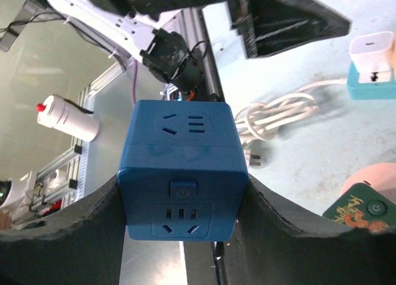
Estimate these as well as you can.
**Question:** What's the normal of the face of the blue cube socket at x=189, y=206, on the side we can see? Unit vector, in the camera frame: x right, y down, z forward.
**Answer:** x=0.05, y=0.60, z=-0.80

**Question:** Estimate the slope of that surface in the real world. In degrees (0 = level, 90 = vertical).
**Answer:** 71°

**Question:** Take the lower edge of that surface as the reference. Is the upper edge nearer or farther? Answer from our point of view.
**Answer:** Nearer

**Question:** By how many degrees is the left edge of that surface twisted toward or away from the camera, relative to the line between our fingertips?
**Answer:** 1° toward

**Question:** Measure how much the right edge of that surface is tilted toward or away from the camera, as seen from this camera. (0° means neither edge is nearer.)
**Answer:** 2° away

